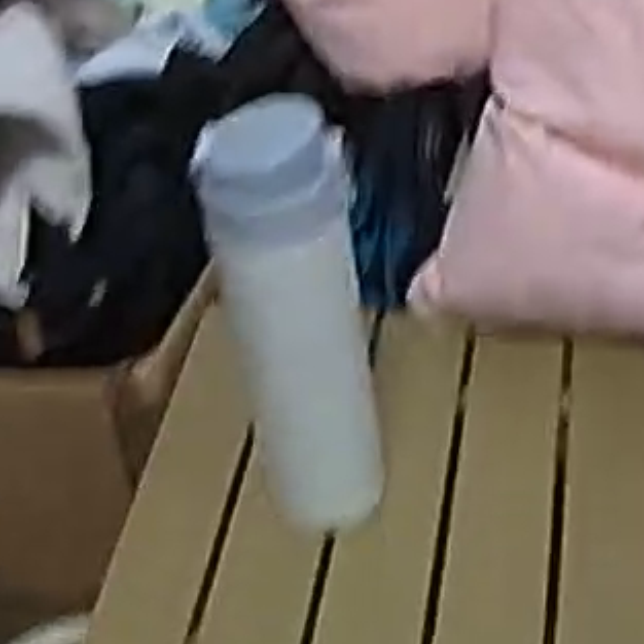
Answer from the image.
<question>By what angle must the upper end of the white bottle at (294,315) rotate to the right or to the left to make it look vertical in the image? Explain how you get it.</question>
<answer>Ends: upper (256,97); lower (335,533)
Result: turn it 10 degrees right</answer>
